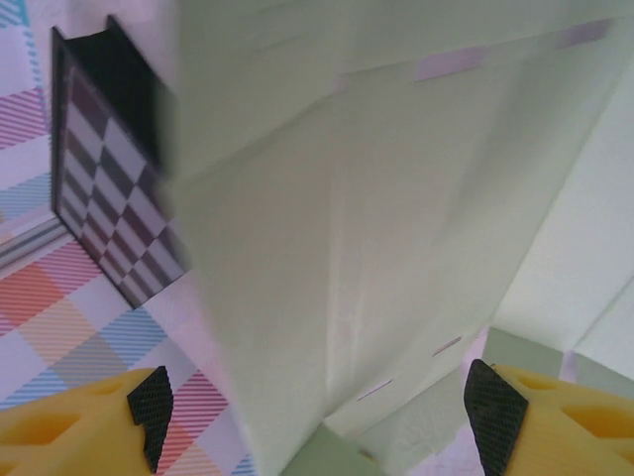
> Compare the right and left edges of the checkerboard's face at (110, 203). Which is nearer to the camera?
The right edge
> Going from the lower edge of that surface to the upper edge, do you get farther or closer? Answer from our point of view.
Closer
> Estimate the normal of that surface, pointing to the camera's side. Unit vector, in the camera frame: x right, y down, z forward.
x=-0.59, y=0.54, z=-0.60
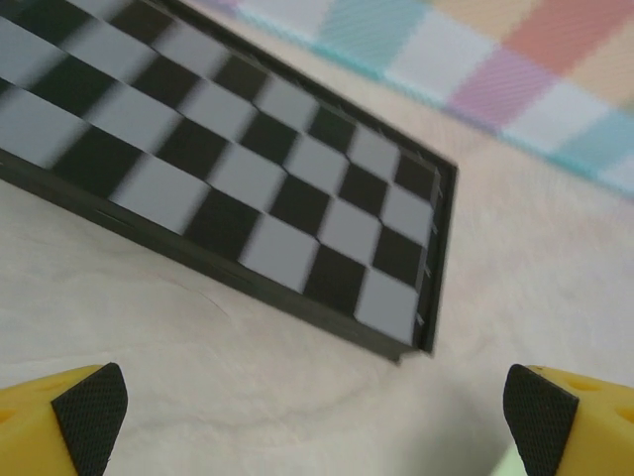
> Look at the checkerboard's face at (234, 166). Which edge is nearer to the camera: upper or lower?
The lower edge
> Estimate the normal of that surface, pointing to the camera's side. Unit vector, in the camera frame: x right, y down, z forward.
x=0.39, y=-0.41, z=-0.82
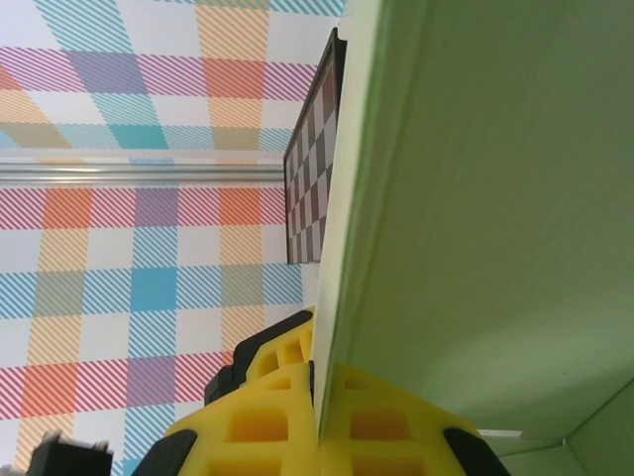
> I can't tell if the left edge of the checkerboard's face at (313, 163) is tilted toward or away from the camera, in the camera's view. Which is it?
Away from the camera
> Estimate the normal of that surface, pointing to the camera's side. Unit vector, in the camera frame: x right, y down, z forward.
x=-0.98, y=0.03, z=-0.20
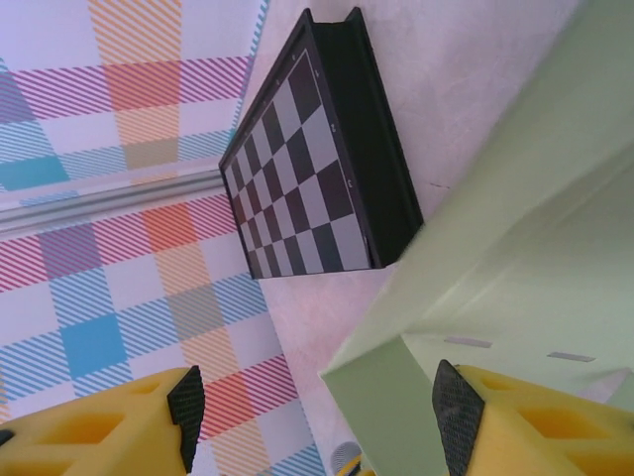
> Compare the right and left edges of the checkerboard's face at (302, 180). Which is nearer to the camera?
The right edge
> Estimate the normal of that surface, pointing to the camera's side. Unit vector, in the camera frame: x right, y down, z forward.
x=-0.87, y=0.26, z=-0.41
